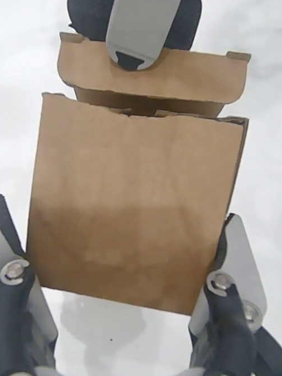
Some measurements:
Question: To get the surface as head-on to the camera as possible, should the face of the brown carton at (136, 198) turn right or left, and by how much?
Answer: 0°

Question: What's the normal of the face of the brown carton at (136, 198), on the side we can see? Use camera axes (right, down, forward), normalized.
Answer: x=0.03, y=-0.01, z=-1.00

